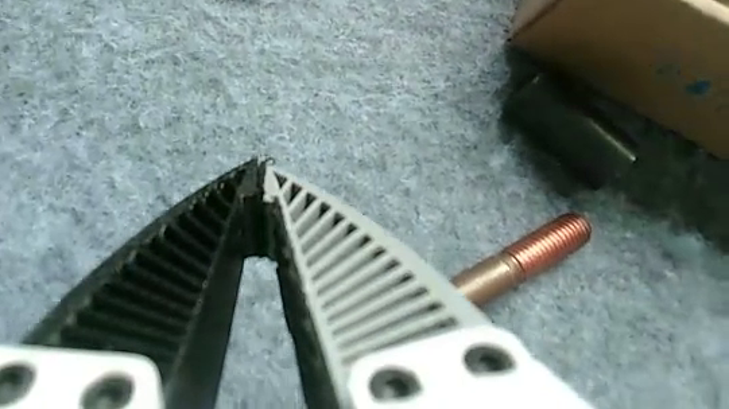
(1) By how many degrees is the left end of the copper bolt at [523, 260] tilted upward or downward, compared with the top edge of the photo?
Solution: 30 degrees downward.
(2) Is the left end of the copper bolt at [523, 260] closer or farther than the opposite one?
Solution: Closer.
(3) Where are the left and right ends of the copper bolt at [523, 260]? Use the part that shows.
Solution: [461, 296] and [588, 222]
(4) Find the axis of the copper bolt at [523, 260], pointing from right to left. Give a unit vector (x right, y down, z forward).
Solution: (-0.83, 0.40, -0.38)
